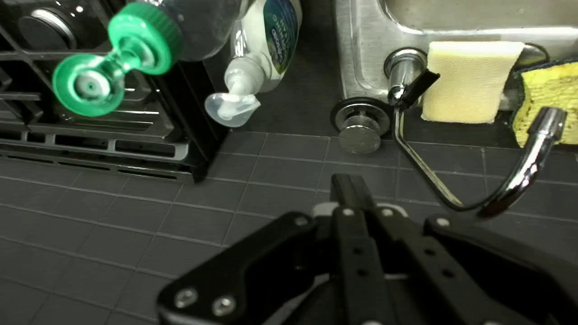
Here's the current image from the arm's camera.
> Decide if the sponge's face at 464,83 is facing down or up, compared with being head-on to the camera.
Down
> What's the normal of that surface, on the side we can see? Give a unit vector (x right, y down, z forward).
(-0.29, 0.79, -0.53)
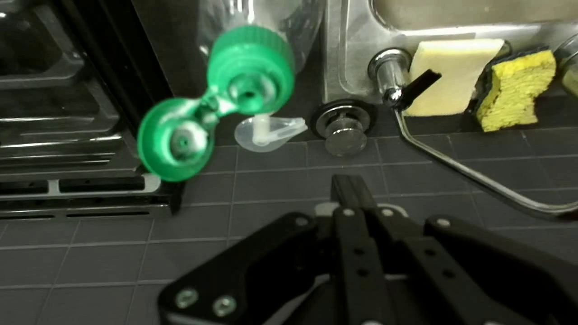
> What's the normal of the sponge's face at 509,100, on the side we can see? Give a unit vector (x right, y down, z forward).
(0.00, 0.79, -0.61)
